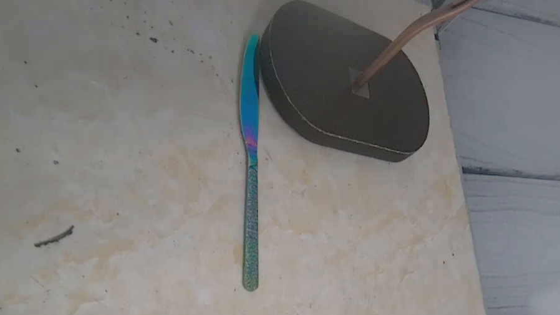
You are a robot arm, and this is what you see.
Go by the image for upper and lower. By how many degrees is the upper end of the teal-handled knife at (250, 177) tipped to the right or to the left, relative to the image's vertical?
1 deg to the left

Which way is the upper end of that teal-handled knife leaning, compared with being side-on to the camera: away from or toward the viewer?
away from the viewer

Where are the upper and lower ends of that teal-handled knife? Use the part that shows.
(249, 34) and (252, 290)

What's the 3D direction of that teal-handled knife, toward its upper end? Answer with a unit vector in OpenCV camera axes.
(-0.03, -0.86, 0.52)

